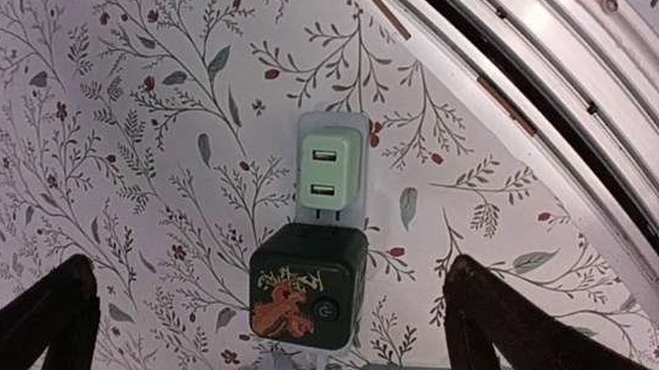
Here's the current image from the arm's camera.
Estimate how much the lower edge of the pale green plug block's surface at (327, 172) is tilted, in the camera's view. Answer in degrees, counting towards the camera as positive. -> -10
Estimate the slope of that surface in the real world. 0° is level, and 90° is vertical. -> 3°
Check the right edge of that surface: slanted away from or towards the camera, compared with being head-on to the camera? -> towards
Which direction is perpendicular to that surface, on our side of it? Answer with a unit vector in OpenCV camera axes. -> (-0.17, 0.20, -0.96)
